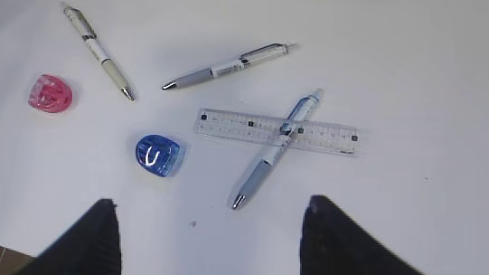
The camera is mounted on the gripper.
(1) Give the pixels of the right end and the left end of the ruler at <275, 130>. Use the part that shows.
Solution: <359, 141> and <195, 120>
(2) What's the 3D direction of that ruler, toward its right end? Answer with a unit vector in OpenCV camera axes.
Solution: [0.98, 0.13, -0.11]
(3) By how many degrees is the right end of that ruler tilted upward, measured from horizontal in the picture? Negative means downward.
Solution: -7
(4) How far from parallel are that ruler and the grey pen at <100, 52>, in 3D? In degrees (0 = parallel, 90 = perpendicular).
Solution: 45 deg
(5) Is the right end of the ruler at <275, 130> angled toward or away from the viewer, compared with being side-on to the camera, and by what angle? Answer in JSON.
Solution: {"direction": "toward", "degrees": 3}
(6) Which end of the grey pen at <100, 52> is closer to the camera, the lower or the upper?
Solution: the lower end
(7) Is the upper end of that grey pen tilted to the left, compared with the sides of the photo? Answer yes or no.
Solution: yes
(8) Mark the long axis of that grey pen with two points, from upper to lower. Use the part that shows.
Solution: <63, 1> and <133, 100>
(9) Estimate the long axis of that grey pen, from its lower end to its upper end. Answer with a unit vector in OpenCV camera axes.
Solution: [-0.60, -0.77, 0.22]
